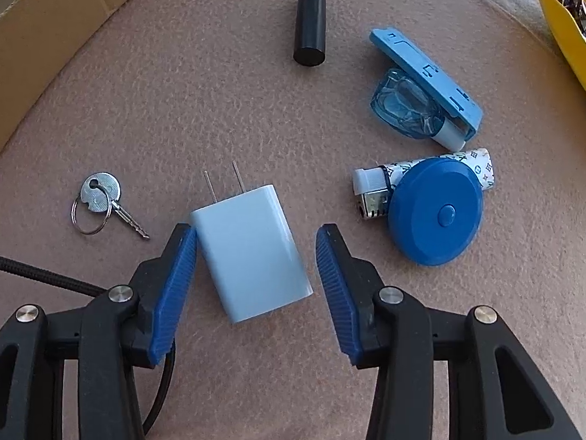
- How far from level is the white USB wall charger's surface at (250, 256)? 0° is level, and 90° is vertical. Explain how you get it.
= Normal (right, down, forward): (0.14, -0.09, -0.99)
Up: (0.12, -0.12, -0.98)
Result: 2 degrees
